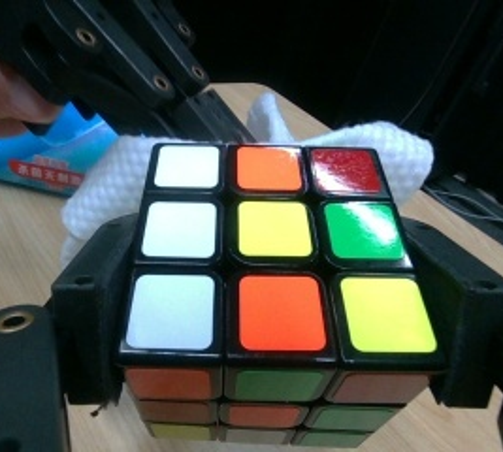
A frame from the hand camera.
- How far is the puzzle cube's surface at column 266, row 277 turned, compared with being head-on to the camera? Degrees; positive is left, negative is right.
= -7
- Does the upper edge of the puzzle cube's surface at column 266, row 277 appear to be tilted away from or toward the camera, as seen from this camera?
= Away
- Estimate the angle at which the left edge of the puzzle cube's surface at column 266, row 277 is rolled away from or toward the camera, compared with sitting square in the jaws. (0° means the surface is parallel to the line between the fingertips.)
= 0 deg
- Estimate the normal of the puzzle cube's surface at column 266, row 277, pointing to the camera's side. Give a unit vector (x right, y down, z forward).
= x=0.07, y=-0.63, z=-0.77
